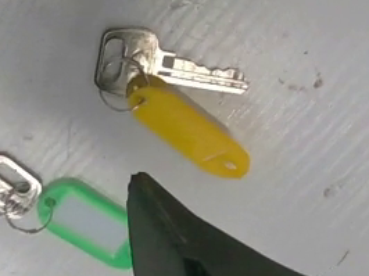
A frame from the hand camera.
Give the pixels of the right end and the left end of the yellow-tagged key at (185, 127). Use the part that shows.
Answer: (244, 174) and (129, 82)
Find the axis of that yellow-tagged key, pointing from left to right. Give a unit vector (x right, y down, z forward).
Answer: [0.74, 0.60, 0.31]
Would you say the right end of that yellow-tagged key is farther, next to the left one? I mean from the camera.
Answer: Yes
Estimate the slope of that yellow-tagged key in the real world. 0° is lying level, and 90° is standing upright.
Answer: 2°
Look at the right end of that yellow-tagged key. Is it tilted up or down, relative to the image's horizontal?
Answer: Down
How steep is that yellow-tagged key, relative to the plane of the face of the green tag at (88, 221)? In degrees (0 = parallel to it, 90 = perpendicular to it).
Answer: 2°
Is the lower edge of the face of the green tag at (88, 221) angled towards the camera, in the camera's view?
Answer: No
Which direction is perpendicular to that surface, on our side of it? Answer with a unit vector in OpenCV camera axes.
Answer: [0.15, 0.36, -0.92]
